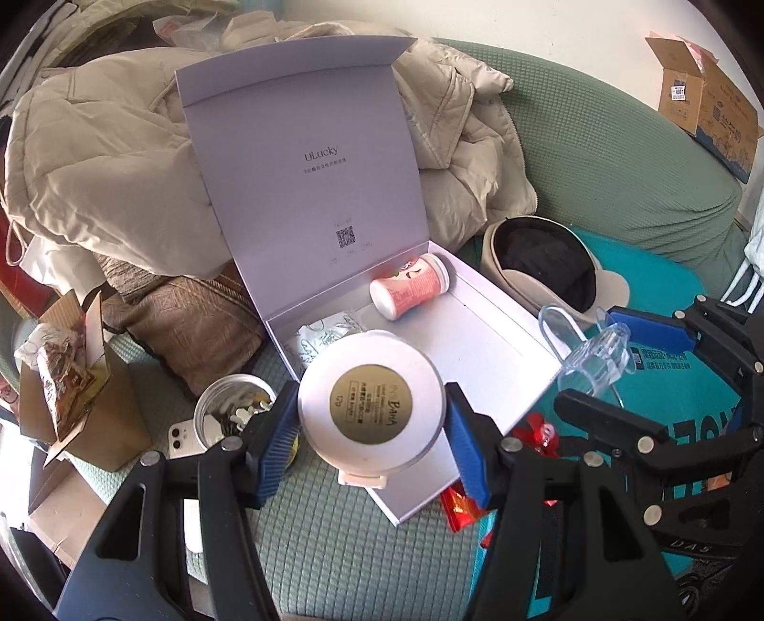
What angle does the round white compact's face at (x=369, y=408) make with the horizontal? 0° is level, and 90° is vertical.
21°
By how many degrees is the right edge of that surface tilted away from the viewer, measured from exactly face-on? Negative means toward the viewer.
-4
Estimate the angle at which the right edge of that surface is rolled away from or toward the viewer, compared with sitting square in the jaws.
4° toward the viewer
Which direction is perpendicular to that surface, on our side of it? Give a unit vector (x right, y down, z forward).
(-0.03, -0.32, -0.95)
